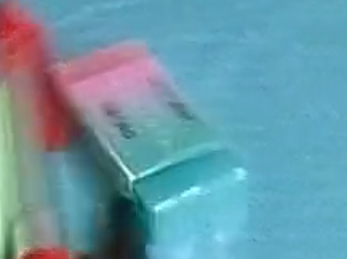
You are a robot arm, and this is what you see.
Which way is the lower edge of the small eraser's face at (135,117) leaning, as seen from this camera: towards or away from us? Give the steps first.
Normal (right, down, forward): x=-0.06, y=-0.75, z=-0.66
Result: Towards.

